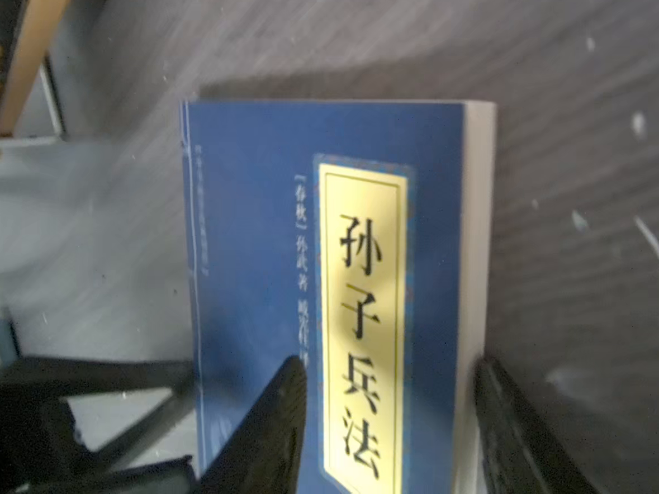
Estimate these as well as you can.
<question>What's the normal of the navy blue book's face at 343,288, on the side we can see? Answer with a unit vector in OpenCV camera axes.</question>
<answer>(-0.71, 0.25, -0.66)</answer>
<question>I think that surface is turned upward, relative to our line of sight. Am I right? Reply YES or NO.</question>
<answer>NO</answer>
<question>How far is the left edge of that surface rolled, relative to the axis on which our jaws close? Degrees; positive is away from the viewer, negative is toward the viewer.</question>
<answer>37</answer>
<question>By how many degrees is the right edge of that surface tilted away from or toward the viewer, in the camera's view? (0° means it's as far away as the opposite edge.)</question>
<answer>Toward the viewer by 46°</answer>
